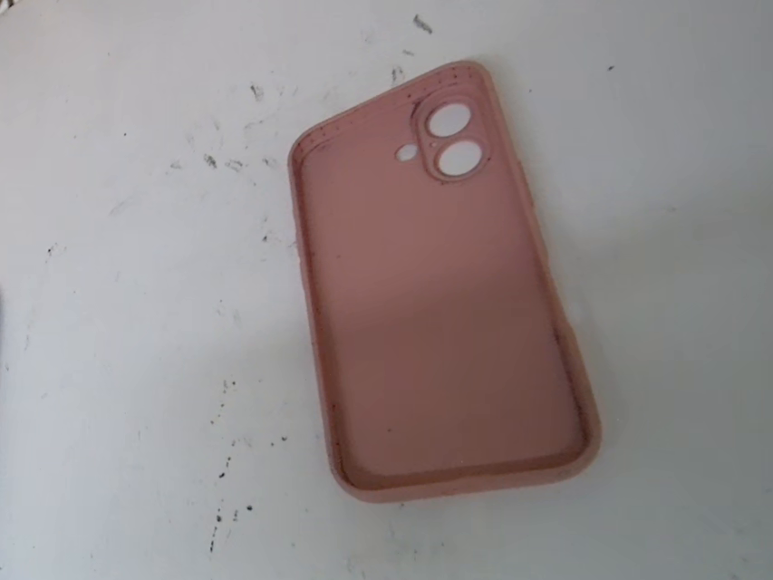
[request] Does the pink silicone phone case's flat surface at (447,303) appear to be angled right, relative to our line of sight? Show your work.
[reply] Normal (right, down, forward): x=-0.21, y=-0.45, z=-0.87
Result: no
